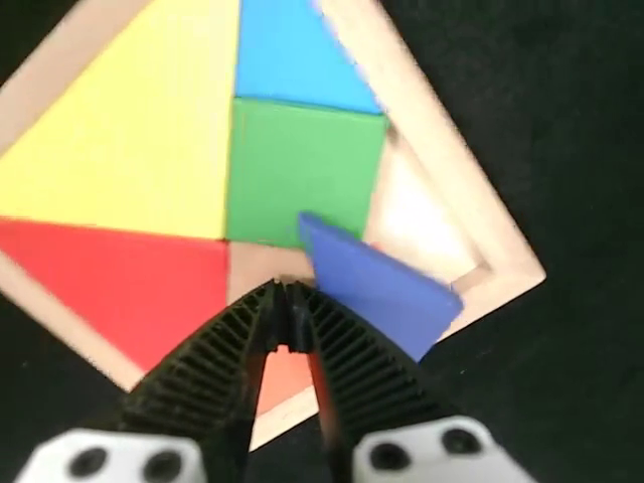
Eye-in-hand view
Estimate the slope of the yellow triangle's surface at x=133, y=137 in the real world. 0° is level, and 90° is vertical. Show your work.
Normal (right, down, forward): x=0.01, y=0.43, z=-0.90
Up: x=0.04, y=0.43, z=-0.90
Result: 1 degree

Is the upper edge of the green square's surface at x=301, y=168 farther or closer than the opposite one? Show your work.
Normal (right, down, forward): x=0.00, y=0.42, z=-0.91
Result: closer

